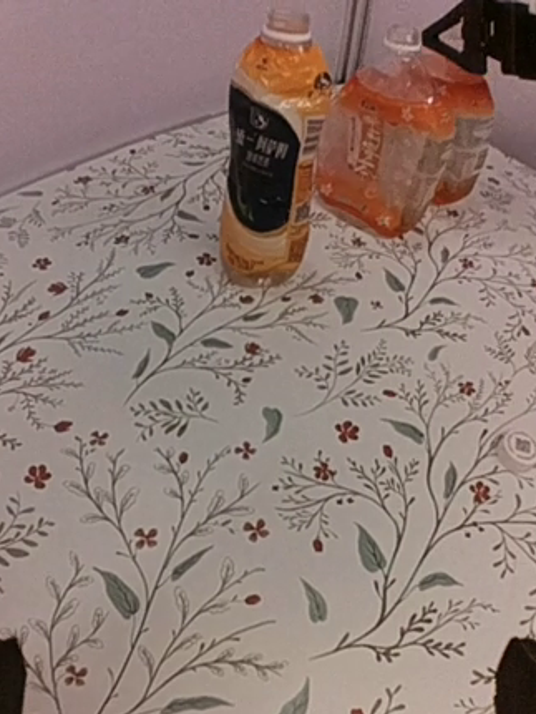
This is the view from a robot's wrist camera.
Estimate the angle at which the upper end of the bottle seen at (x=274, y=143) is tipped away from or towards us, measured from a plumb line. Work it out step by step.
Ends: upper (x=294, y=1); lower (x=254, y=285)
Axis, lower to upper (right, down, forward): [0.12, -0.71, -0.70]
Up: [0.09, -0.68, -0.72]
Result: away by 2°

